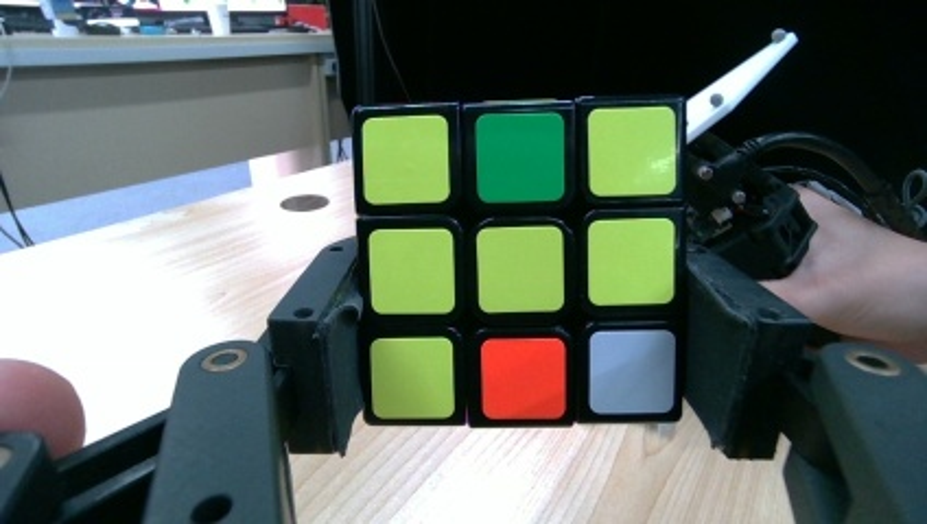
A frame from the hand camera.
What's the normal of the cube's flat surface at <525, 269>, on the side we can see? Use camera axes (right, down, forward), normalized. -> (-0.06, 0.07, -1.00)
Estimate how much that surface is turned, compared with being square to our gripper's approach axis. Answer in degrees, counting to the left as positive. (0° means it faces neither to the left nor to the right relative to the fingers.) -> 4
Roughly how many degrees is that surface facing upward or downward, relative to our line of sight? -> 5 degrees downward
